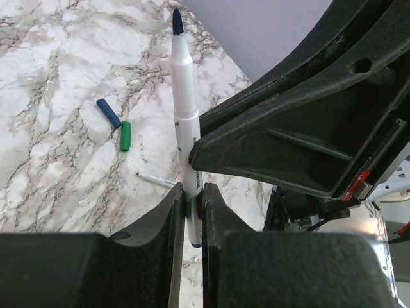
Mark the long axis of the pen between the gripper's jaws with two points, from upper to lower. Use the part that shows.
<176, 8> and <196, 247>
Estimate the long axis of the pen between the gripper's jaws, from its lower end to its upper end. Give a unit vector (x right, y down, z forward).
x=-0.03, y=-0.79, z=-0.61
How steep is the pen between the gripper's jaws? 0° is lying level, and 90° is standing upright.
44°.
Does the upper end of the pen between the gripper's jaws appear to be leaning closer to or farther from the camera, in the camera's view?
Closer.
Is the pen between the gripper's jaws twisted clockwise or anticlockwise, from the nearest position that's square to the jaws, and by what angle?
1° anticlockwise.
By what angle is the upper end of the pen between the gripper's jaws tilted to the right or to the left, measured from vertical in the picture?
5° left.
